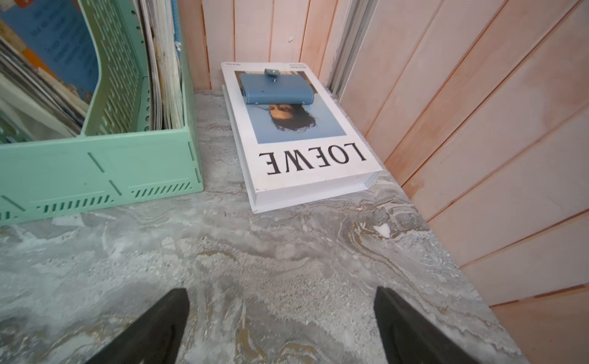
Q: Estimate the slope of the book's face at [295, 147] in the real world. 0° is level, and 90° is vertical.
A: 2 deg
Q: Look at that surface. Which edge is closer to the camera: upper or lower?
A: the lower edge
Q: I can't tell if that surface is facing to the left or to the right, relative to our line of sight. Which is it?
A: to the right
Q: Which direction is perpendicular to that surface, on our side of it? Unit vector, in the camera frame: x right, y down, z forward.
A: [0.21, -0.61, -0.77]
